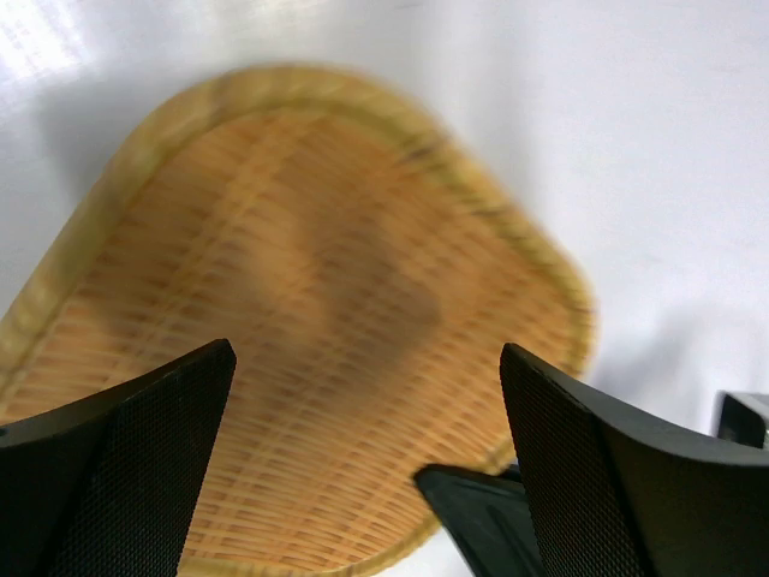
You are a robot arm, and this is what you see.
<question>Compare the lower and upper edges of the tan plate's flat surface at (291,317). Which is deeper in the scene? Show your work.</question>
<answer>Normal (right, down, forward): [0.37, 0.46, -0.80]
Result: The lower edge</answer>
